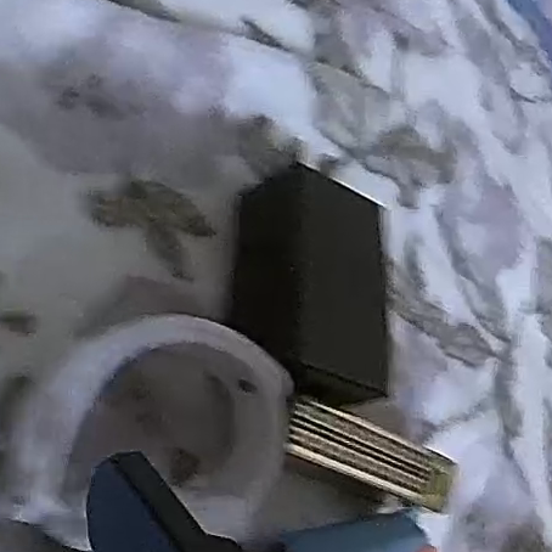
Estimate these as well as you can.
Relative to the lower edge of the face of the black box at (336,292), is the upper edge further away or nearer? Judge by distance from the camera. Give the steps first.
Normal (right, down, forward): [0.67, -0.28, -0.69]
Result: Further away
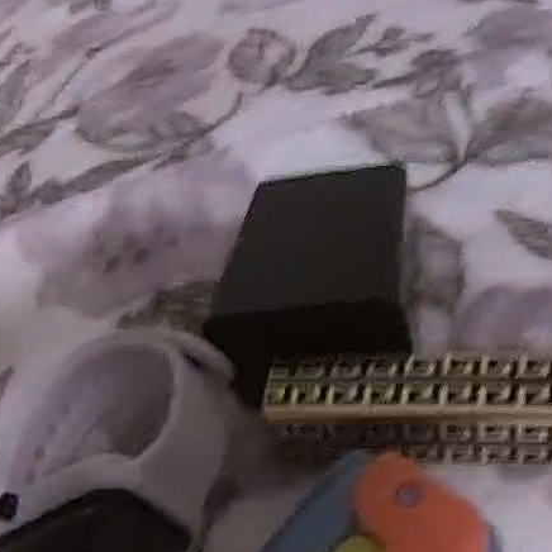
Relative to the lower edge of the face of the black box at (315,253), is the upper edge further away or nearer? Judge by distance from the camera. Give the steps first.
Normal (right, down, forward): [-0.27, -0.75, -0.61]
Result: Further away
